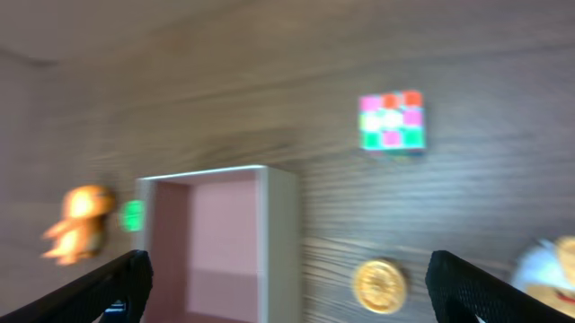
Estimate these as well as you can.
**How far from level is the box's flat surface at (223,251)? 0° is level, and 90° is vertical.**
0°

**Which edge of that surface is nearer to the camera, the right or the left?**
The right edge

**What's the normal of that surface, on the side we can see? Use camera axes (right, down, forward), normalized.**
(-0.46, -0.18, -0.87)

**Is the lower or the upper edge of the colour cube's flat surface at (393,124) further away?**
The upper edge

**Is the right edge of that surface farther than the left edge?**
No

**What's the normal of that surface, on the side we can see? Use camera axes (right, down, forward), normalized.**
(-0.47, -0.16, -0.87)

